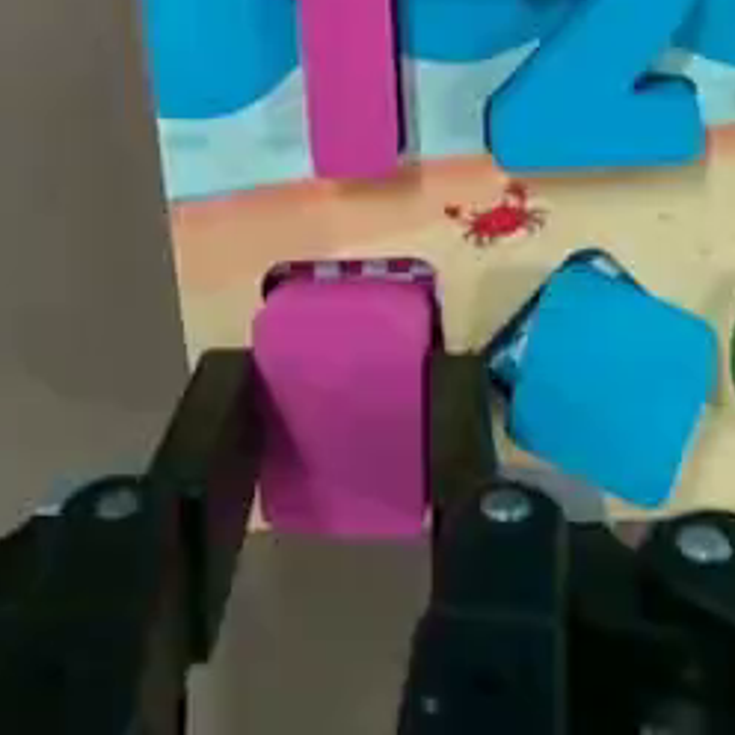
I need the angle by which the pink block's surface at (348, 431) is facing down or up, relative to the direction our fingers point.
3 degrees down
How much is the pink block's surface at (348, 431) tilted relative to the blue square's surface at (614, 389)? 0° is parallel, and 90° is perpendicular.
4 degrees
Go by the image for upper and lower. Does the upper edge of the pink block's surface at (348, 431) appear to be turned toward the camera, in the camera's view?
Yes
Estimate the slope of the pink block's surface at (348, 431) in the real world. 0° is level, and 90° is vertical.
7 degrees
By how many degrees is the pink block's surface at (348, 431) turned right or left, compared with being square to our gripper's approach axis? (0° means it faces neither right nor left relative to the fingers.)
1 degree right
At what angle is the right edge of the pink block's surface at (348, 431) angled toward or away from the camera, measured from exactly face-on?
3 degrees toward
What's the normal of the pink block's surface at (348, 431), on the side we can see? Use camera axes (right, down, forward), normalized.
(-0.02, 0.44, -0.90)
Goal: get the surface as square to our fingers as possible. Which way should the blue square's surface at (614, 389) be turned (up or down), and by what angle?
Turn it 5 degrees up
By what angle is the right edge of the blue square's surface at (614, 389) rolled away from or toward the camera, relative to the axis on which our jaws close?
2 degrees toward
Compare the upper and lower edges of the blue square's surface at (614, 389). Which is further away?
Lower
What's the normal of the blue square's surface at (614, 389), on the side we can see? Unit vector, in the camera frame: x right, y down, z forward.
(-0.08, 0.47, -0.88)
